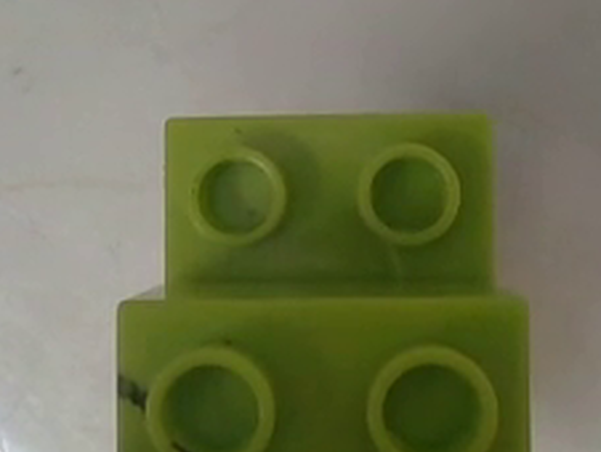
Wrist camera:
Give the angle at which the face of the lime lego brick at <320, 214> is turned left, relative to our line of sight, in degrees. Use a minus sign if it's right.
4
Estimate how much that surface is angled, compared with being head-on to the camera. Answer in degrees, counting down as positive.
0
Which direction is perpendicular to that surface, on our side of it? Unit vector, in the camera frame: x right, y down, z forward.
(-0.09, 0.02, -1.00)
